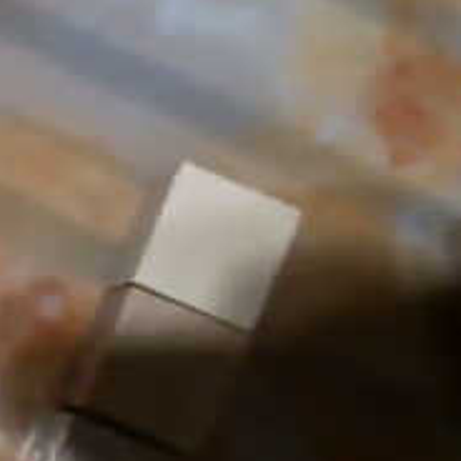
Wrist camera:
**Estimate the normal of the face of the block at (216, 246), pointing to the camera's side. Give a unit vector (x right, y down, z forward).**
[0.27, -0.12, -0.95]

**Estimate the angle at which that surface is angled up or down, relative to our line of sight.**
up by 6°

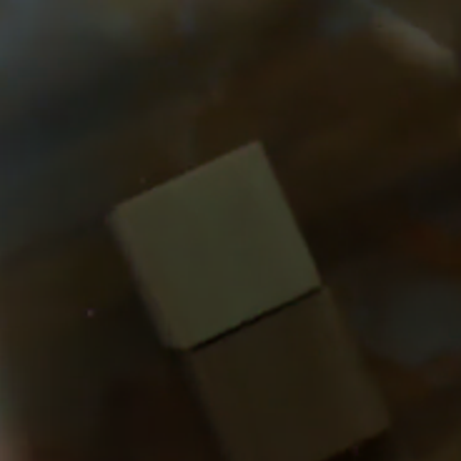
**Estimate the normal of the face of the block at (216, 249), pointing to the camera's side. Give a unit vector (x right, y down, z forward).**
[0.15, -0.06, -0.99]

